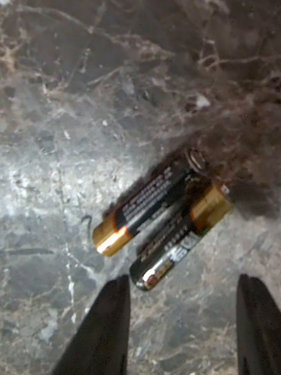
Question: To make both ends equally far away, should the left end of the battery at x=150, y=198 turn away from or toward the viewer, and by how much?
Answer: turn it 19° toward the viewer

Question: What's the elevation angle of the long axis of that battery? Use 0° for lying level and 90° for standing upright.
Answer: 10°

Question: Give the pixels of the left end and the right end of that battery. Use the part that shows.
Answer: x=95, y=247 and x=200, y=153

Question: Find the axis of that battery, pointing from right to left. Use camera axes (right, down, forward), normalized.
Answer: (-0.73, 0.60, 0.32)

